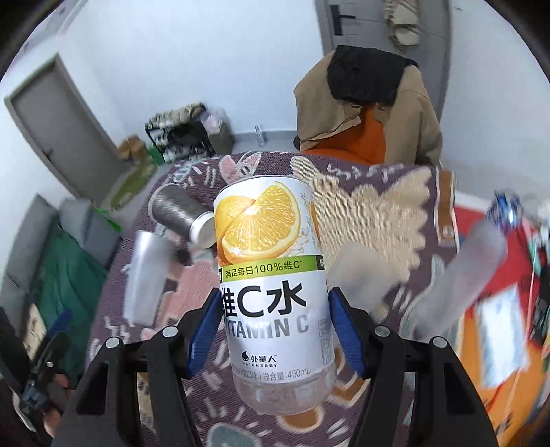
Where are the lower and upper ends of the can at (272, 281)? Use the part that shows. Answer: (285, 384) and (260, 176)
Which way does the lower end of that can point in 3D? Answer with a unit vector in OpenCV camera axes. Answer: (0.12, 0.96, -0.26)
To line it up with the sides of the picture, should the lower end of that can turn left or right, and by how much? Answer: turn it 7 degrees left
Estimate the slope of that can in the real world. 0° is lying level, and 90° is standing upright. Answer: 20 degrees
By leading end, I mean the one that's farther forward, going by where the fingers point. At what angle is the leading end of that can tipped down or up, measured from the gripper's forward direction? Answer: 63 degrees up
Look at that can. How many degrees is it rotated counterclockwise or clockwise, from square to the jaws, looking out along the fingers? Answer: 8 degrees counterclockwise
